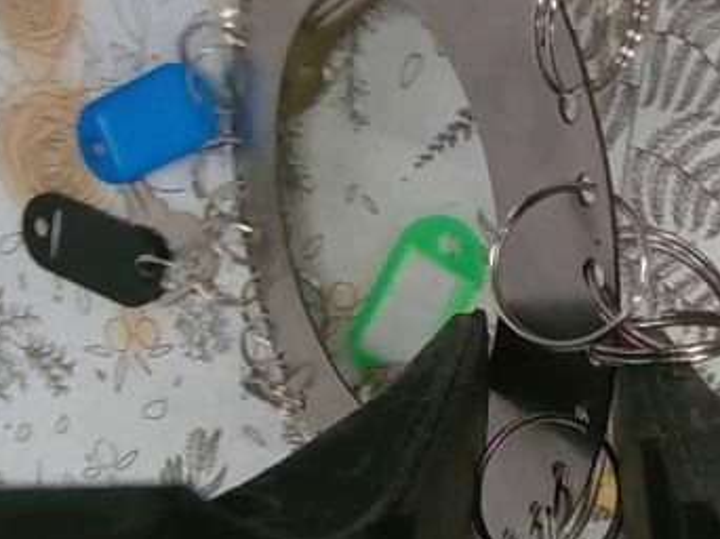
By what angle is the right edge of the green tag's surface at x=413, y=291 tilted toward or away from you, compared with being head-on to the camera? Toward by 26°
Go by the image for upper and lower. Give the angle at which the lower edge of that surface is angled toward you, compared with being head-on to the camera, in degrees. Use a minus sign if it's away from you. -15
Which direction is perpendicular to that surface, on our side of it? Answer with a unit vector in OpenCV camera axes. (-0.48, 0.21, -0.85)
